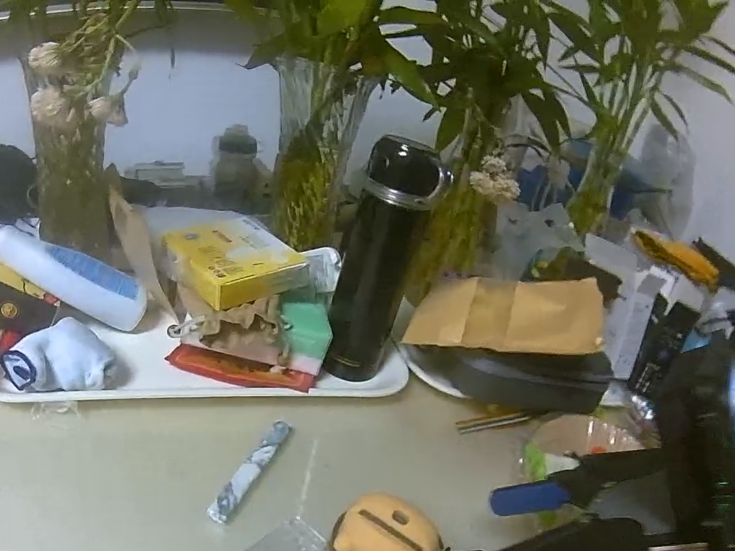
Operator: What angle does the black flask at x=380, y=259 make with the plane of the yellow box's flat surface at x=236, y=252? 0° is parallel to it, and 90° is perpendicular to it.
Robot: 86 degrees
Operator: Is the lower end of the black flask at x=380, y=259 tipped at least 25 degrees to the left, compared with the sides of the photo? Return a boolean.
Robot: false
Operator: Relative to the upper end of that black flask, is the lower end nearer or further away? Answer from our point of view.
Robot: further away
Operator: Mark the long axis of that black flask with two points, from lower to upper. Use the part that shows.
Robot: x=346, y=379 and x=410, y=139
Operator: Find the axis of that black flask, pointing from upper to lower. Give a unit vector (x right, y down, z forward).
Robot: [-0.24, 0.88, 0.42]
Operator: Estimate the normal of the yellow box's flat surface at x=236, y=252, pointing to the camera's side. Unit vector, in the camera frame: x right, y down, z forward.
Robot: [0.23, -0.85, -0.48]
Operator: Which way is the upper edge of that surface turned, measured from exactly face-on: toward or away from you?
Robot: away
